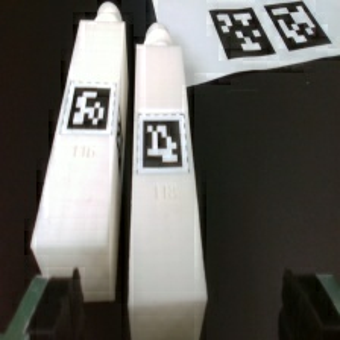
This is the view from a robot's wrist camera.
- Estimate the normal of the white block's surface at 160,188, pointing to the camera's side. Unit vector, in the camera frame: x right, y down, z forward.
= [0.04, -0.67, -0.74]
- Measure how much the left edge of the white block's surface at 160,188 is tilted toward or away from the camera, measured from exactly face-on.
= 0°
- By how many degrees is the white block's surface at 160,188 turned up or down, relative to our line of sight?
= up by 39°
